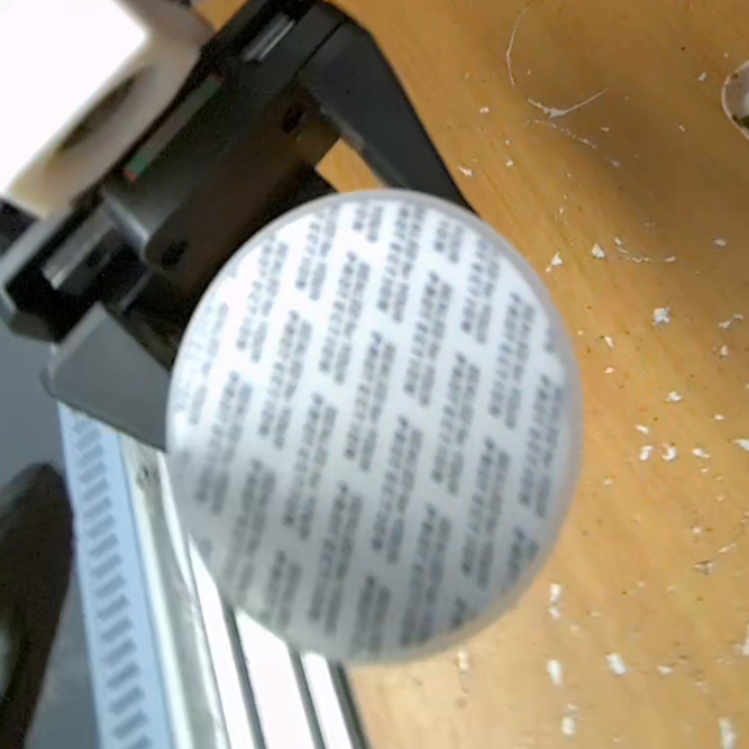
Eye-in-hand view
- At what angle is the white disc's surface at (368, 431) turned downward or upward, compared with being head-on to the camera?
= 8° down.
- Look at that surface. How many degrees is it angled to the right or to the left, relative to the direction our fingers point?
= 2° left.
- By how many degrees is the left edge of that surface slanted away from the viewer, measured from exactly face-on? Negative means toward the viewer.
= 5
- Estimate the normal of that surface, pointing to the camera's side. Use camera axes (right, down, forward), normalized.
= (-0.09, 0.07, -0.99)
